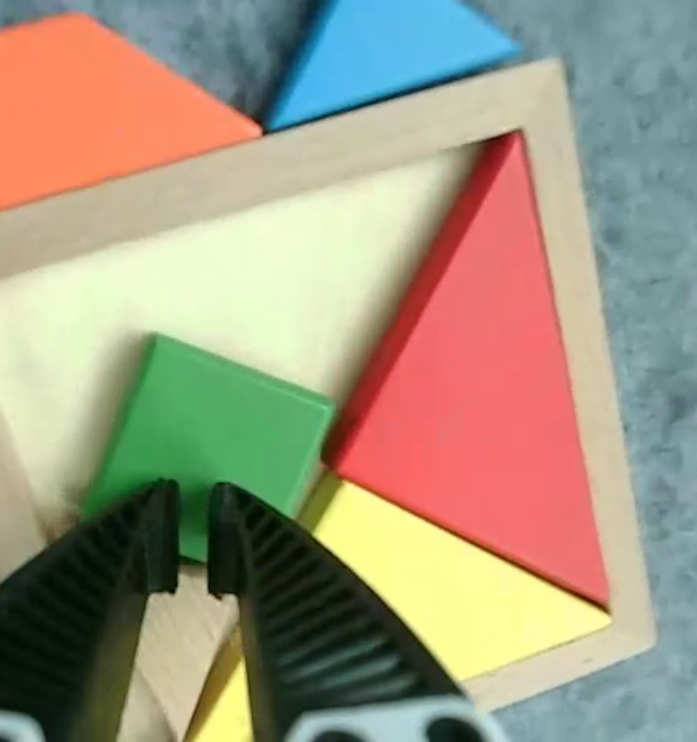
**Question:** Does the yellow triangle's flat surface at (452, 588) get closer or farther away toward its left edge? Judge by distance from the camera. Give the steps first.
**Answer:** Normal (right, down, forward): [0.35, 0.19, -0.92]
Result: Closer.

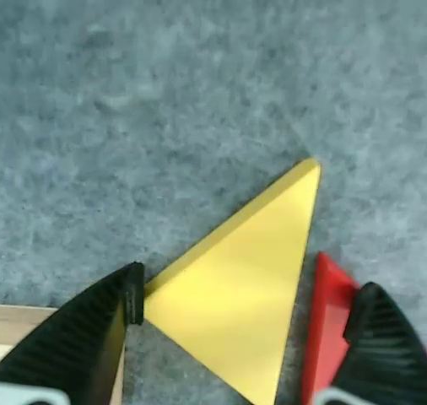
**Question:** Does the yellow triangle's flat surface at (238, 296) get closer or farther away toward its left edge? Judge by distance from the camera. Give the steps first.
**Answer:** Normal (right, down, forward): [0.10, 0.41, -0.90]
Result: Closer.

